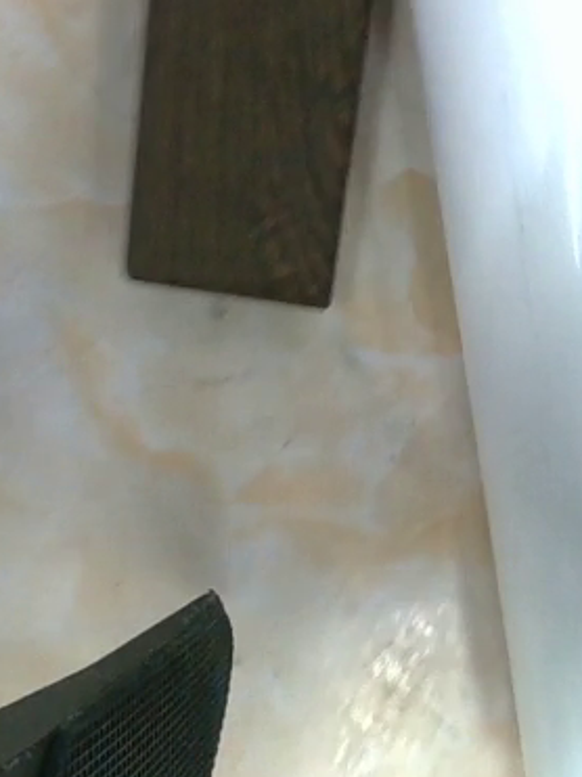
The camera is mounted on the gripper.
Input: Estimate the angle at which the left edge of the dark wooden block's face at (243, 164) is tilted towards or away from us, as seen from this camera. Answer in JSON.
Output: {"direction": "towards", "degrees": 3}
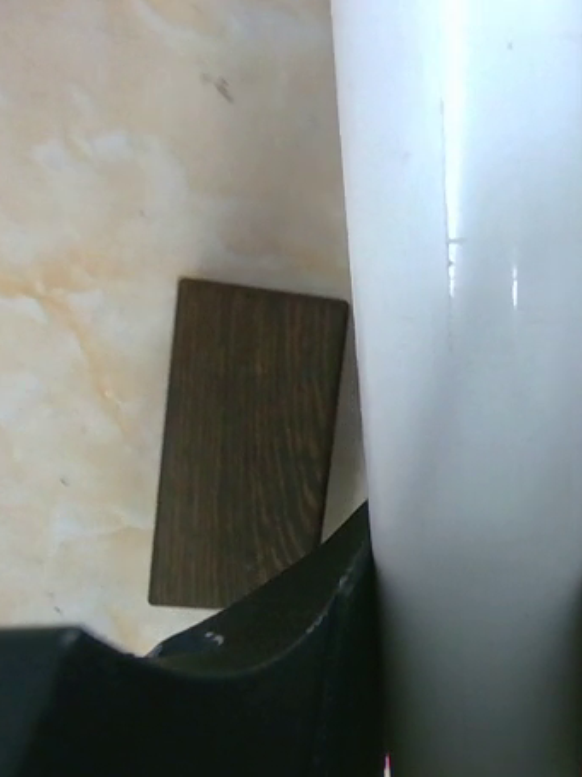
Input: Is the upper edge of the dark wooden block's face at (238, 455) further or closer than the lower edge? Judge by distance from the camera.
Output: Closer
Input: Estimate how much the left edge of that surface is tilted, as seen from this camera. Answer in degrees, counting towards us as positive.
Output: -9
